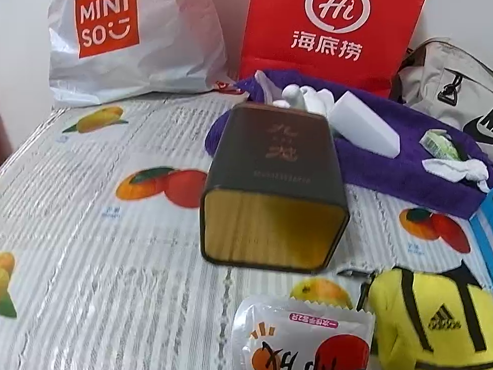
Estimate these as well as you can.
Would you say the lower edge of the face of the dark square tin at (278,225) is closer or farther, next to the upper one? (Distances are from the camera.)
farther
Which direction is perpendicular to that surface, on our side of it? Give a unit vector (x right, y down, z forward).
(-0.08, 0.60, -0.80)
